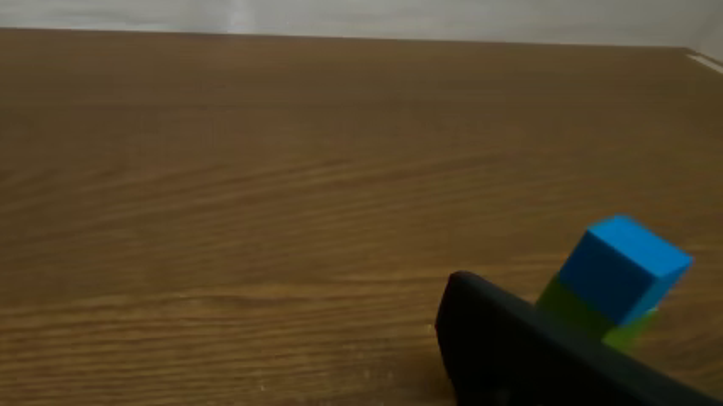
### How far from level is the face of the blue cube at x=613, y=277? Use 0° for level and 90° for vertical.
89 degrees.

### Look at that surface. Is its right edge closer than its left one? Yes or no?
Yes.

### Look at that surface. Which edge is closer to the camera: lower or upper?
The upper edge.

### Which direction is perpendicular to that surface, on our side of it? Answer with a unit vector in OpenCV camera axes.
x=-0.71, y=0.24, z=-0.66

